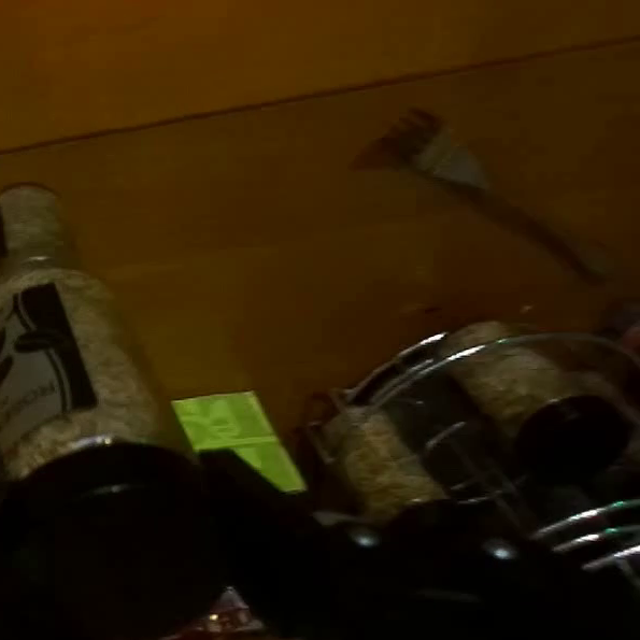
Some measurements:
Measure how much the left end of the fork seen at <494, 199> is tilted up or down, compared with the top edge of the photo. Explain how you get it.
Ends: left <395, 125>; right <603, 280>
Result: Up by 37 degrees

